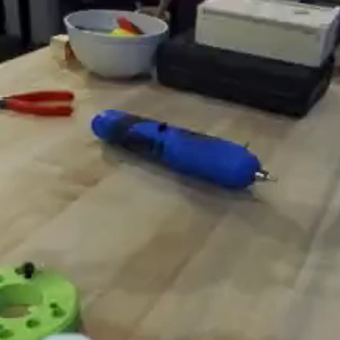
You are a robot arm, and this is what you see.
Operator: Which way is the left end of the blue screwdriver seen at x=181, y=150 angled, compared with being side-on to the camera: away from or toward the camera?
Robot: away from the camera
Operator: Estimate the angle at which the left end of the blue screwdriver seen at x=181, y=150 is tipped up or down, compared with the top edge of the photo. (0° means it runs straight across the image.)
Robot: 18° up
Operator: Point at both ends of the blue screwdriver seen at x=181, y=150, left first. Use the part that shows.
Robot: x=92, y=121 and x=268, y=179
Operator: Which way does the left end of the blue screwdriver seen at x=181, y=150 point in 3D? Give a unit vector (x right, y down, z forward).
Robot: (-0.81, -0.28, 0.51)
